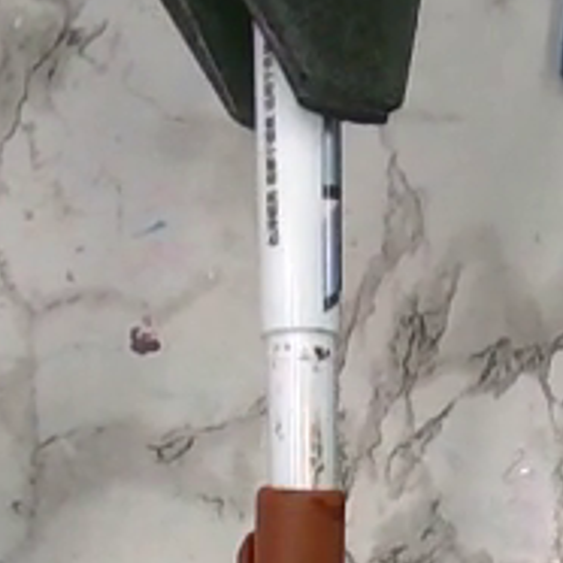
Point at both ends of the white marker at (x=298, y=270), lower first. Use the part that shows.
(x=308, y=489) and (x=287, y=30)
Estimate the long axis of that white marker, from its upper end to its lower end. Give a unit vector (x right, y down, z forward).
[0.04, 0.98, -0.20]
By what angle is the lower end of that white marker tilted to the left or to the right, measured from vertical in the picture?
to the right by 3 deg
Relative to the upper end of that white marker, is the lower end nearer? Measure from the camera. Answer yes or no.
yes
